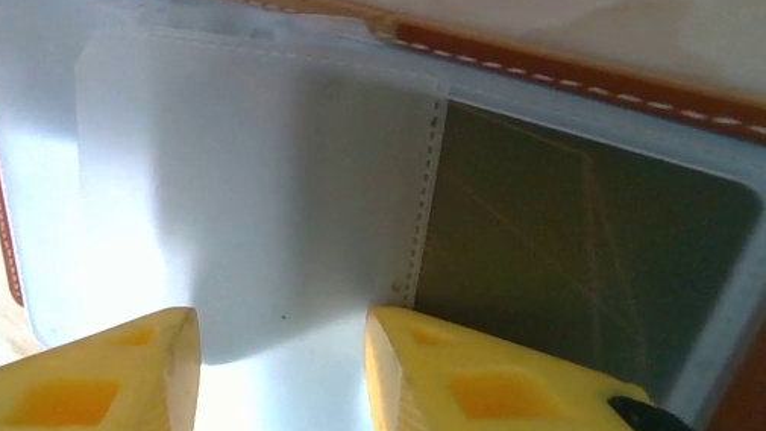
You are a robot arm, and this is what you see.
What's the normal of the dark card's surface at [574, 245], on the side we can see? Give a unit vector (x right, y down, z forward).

x=-0.47, y=0.45, z=-0.76

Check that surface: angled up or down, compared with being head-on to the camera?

down

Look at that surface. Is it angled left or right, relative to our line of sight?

left

